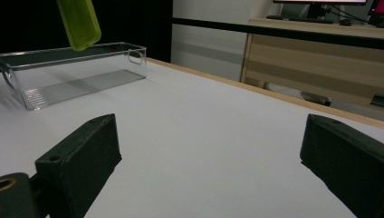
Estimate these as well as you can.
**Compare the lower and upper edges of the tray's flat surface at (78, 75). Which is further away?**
the lower edge

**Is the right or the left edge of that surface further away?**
the right edge

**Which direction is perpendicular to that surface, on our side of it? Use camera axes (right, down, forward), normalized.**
x=0.78, y=0.41, z=-0.48

